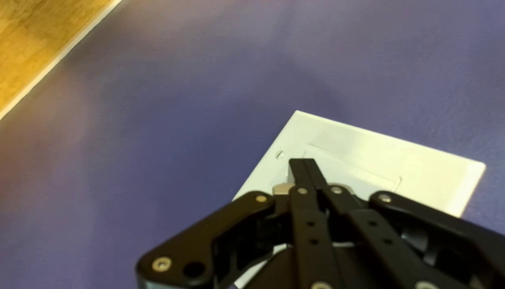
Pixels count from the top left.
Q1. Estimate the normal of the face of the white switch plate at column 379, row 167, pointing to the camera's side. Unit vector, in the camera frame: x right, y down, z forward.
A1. [-0.52, -0.53, -0.67]

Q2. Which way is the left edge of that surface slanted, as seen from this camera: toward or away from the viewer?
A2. Away

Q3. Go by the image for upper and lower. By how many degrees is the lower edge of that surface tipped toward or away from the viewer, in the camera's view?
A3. 29° toward

